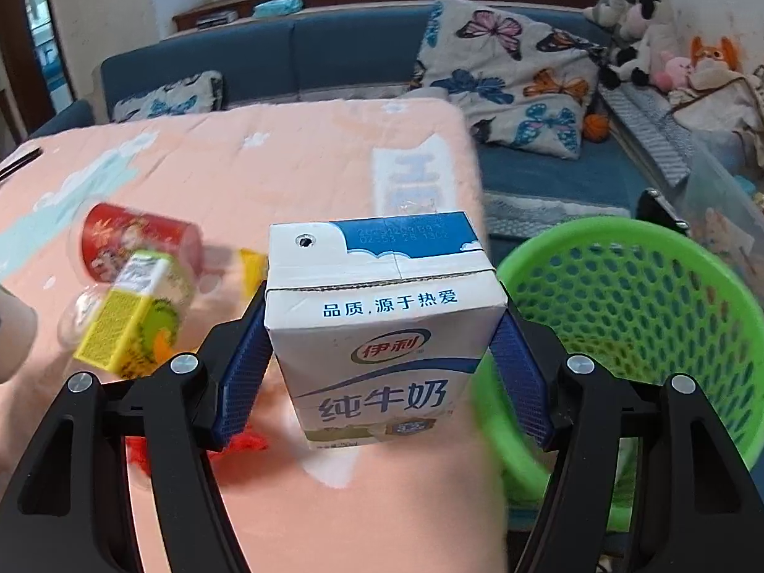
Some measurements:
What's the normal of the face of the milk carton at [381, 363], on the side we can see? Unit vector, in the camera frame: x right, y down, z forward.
[0.17, 0.75, -0.64]
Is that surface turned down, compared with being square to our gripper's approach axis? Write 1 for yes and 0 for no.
1
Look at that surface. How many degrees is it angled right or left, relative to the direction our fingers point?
Right by 11 degrees.
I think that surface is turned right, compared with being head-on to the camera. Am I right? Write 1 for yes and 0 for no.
1
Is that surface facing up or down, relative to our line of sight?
Down.
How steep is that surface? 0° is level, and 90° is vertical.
90 degrees.
